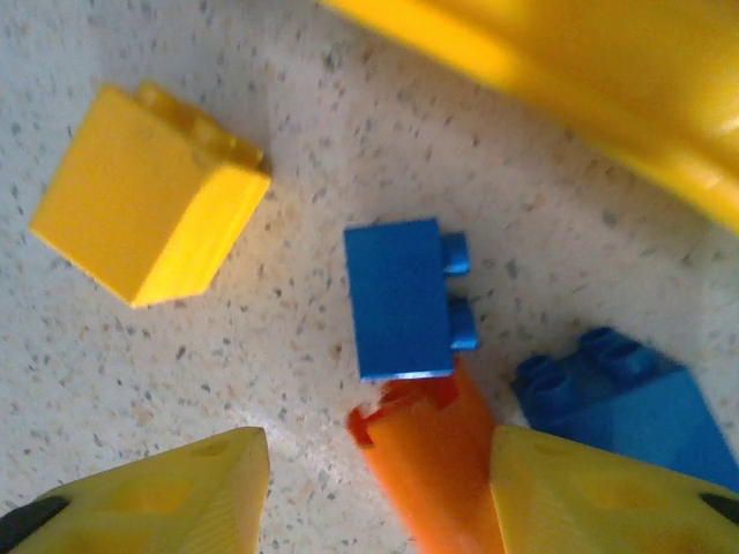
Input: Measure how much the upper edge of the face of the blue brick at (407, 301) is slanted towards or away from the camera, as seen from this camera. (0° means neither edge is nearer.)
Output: towards by 7°
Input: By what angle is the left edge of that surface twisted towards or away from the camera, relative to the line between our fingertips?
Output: away by 9°
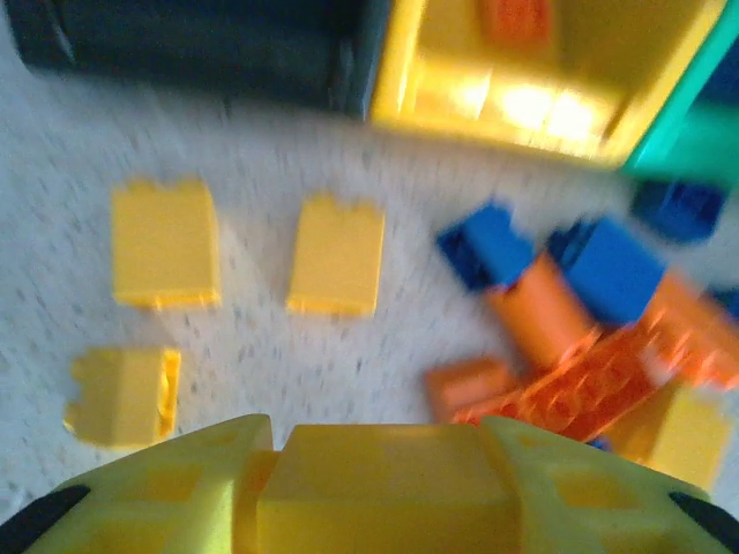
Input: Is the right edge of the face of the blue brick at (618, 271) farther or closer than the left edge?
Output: farther
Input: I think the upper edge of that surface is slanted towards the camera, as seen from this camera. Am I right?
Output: no
